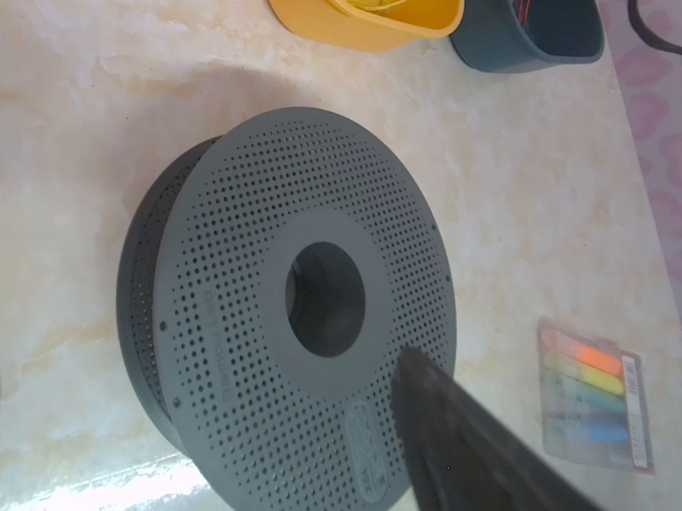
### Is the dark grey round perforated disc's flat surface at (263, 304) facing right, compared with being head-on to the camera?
yes

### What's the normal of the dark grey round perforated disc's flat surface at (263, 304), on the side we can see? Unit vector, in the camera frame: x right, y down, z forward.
[0.68, -0.02, -0.73]

